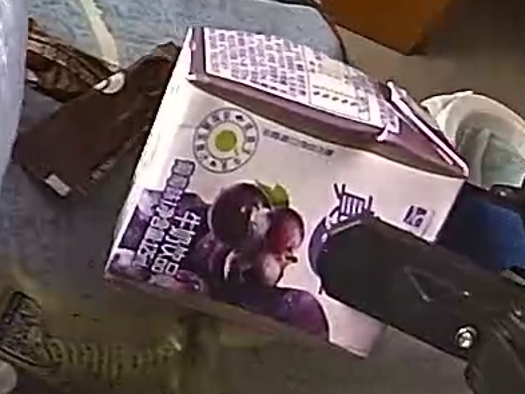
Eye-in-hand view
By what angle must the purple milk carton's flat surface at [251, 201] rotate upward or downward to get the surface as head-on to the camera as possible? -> turn it up by 24 degrees
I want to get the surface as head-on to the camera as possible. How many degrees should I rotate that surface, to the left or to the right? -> turn it left by 6 degrees
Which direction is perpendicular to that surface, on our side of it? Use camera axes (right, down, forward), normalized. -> (0.11, 0.39, -0.91)
